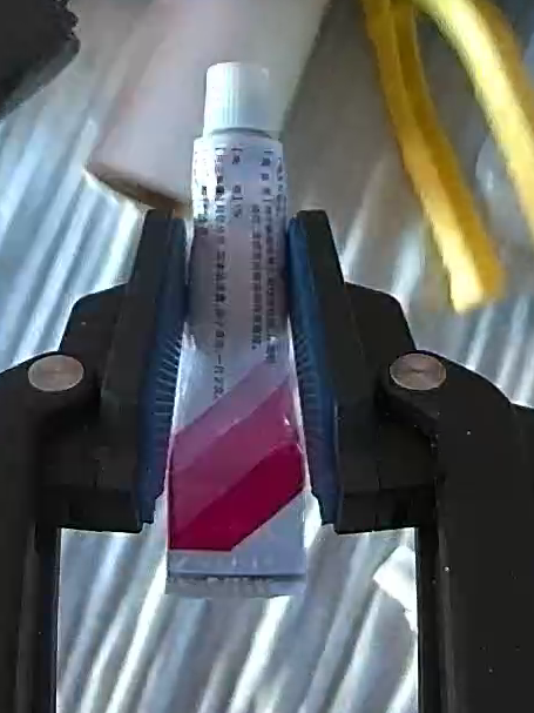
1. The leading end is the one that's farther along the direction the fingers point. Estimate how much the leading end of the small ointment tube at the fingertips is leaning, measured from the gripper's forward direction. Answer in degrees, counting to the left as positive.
0
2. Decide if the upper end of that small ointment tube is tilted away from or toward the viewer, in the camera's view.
away
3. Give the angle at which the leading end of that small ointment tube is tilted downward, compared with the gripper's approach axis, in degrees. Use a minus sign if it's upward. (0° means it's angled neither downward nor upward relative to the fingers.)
-36
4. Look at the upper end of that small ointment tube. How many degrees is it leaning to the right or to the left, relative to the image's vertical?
0°
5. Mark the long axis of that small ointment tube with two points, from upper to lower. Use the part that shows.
238,62 and 236,595
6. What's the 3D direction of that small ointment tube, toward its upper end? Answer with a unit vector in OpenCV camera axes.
[-0.02, -0.97, 0.25]
